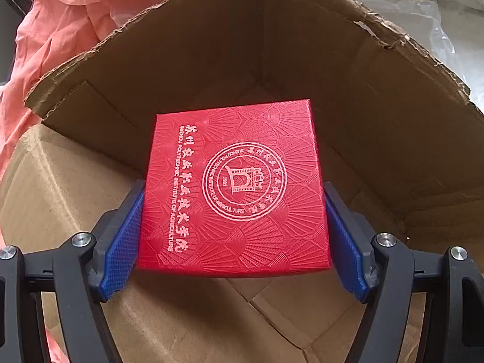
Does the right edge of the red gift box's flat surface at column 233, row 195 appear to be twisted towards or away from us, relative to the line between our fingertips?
towards

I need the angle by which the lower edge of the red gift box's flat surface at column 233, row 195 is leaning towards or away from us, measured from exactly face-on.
15° towards

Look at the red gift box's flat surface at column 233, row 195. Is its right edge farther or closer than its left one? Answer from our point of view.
closer

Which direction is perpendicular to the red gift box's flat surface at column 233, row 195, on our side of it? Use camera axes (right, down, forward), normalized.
x=-0.14, y=-0.30, z=-0.94

